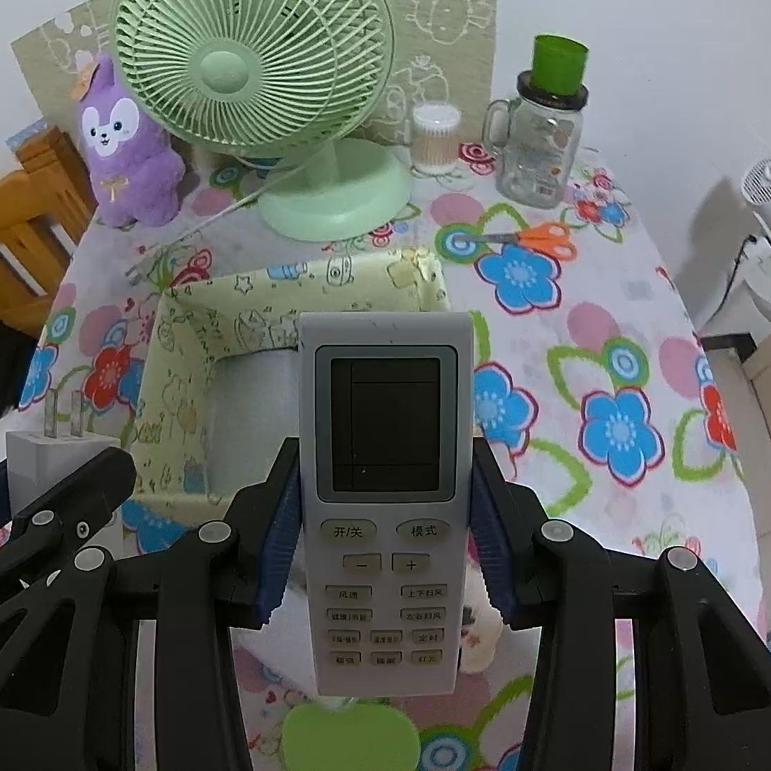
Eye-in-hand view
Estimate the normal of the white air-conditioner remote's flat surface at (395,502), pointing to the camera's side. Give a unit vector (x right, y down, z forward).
(0.01, 0.06, -1.00)
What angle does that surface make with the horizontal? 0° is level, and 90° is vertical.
29°
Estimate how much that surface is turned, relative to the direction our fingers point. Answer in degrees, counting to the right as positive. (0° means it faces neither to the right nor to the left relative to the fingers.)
0
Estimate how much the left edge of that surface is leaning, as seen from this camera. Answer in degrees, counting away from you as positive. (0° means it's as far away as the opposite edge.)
-2
